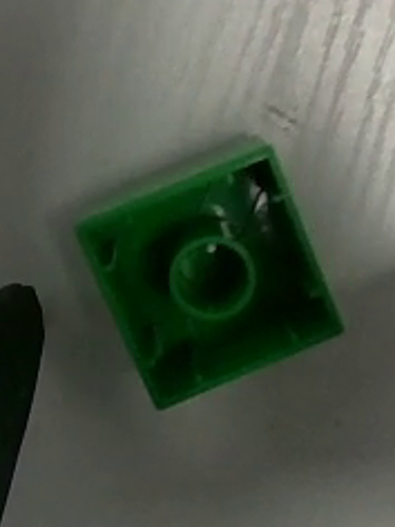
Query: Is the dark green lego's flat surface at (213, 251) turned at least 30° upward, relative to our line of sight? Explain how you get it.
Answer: Normal (right, down, forward): (0.13, 0.25, -0.96)
Result: no
